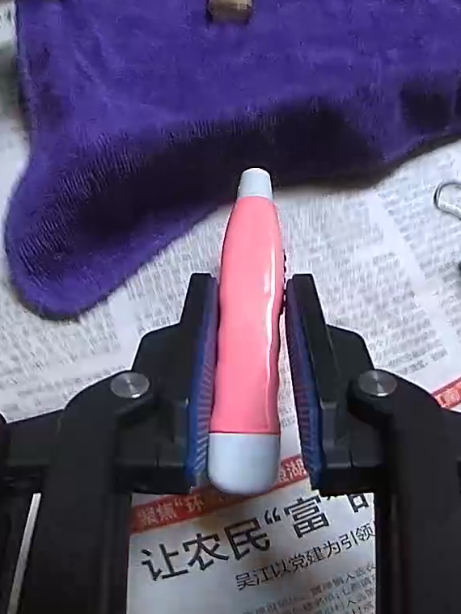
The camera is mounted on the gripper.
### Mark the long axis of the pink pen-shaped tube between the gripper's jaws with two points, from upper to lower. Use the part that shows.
(258, 169) and (239, 494)

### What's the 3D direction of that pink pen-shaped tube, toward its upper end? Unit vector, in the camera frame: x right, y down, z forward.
[0.07, -0.95, 0.30]

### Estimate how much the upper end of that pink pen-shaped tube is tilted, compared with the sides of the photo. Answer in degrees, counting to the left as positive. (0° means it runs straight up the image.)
-3

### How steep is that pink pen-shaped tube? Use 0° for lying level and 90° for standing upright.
4°

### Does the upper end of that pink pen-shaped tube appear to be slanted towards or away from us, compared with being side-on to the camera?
Away

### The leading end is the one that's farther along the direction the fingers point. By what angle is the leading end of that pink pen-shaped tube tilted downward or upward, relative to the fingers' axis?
40° up

